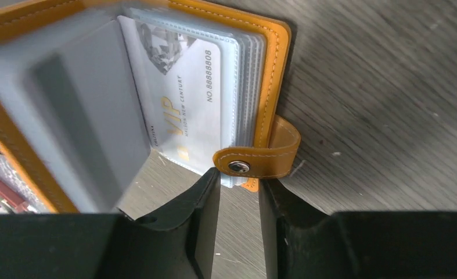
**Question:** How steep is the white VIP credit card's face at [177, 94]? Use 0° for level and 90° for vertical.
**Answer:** 3°

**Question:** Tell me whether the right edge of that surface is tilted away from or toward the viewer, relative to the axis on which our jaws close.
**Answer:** Toward

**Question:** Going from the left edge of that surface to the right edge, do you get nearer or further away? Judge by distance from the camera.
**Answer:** Nearer

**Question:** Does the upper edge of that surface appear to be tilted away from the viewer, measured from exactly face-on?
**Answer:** No

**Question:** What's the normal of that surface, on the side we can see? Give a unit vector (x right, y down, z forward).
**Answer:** [-0.46, 0.59, -0.66]

